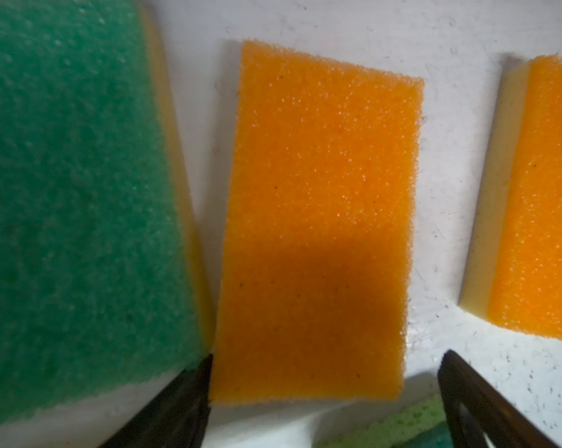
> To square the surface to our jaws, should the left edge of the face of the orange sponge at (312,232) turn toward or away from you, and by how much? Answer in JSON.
{"turn": "away", "degrees": 12}
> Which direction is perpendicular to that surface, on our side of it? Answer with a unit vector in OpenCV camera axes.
x=0.05, y=0.00, z=-1.00
